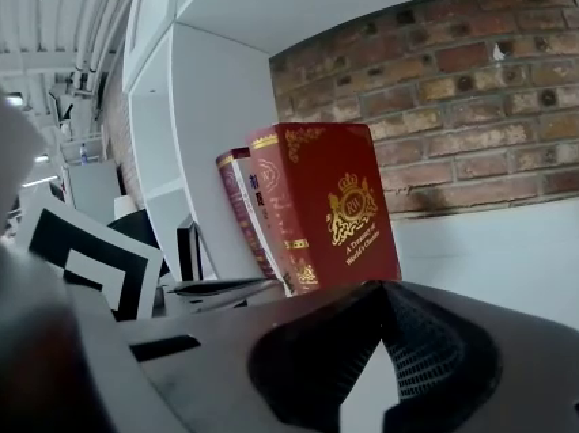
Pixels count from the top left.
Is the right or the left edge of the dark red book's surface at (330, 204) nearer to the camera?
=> Left.
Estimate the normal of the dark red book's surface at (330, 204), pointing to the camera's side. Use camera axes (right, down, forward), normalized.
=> (0.51, 0.03, -0.86)
